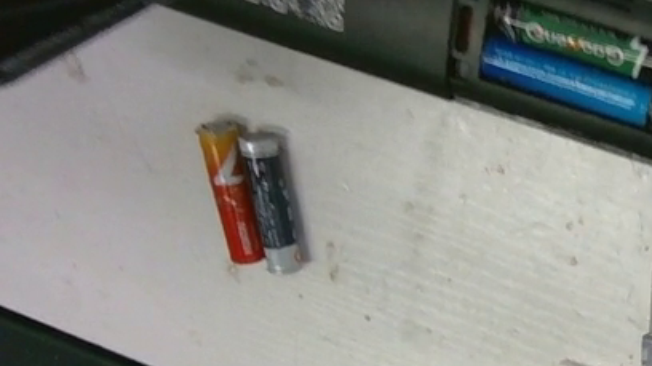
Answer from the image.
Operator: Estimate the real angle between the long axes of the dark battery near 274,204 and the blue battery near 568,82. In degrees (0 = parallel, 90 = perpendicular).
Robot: 78 degrees
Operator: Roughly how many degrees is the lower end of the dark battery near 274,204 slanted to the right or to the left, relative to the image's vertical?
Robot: To the right by 11 degrees
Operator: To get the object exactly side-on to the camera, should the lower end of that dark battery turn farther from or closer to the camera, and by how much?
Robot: Turn it closer to the camera by 20 degrees
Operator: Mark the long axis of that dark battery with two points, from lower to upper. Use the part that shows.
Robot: 287,273 and 260,132
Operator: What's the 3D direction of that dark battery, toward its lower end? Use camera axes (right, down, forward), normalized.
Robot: x=0.10, y=0.94, z=0.31
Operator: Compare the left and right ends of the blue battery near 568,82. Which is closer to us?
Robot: The right end
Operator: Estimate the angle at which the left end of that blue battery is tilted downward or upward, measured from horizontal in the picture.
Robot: Upward by 18 degrees
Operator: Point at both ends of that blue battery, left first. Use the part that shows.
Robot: 482,54 and 651,109
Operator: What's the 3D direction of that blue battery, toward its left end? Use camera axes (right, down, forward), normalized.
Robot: x=-0.86, y=-0.27, z=0.44
